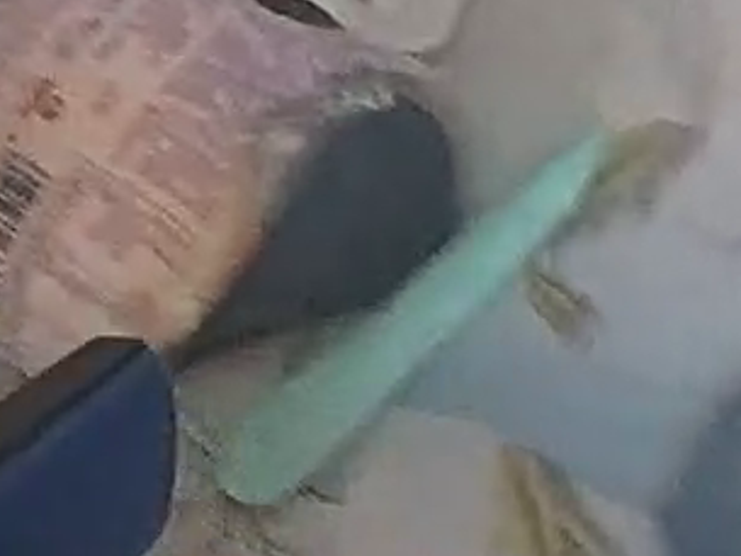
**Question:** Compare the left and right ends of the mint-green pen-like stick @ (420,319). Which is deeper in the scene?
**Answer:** the right end

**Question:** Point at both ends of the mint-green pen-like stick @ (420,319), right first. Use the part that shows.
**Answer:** (614,140) and (225,495)

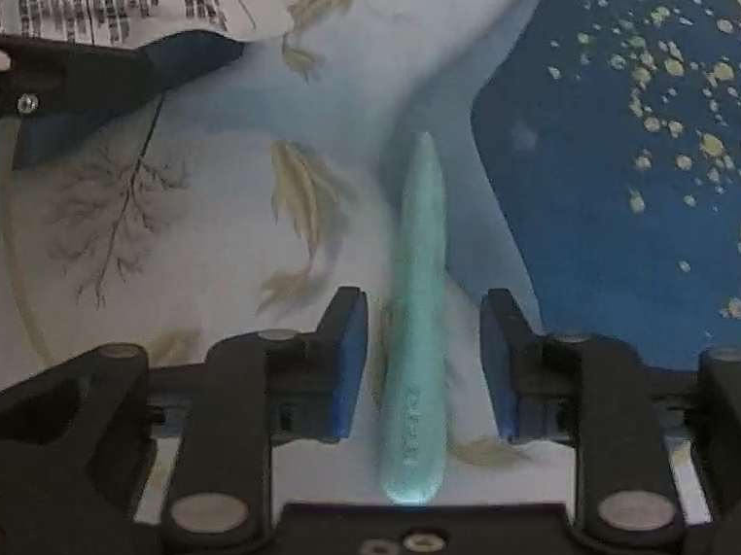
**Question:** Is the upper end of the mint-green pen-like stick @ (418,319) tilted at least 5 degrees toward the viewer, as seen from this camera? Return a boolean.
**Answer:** false

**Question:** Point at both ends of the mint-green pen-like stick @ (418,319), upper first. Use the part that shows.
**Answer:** (424,131) and (411,505)

